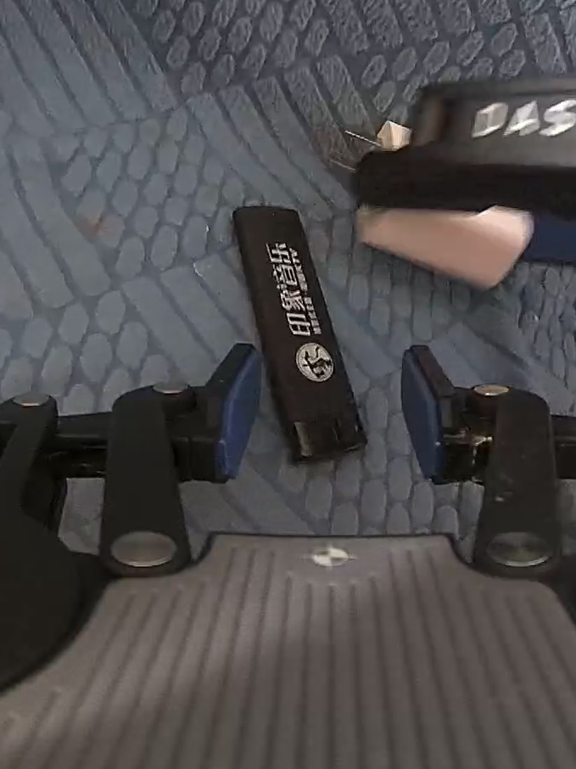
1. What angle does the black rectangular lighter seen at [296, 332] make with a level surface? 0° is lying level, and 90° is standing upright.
1°
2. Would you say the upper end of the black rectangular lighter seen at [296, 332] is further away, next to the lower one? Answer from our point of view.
Yes
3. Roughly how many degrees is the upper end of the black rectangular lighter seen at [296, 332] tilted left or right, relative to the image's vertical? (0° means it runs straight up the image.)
Left by 14°
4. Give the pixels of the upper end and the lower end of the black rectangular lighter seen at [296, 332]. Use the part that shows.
[263, 201] and [330, 461]
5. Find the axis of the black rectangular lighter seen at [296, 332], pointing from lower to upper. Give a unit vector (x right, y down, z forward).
x=-0.23, y=-0.93, z=0.28
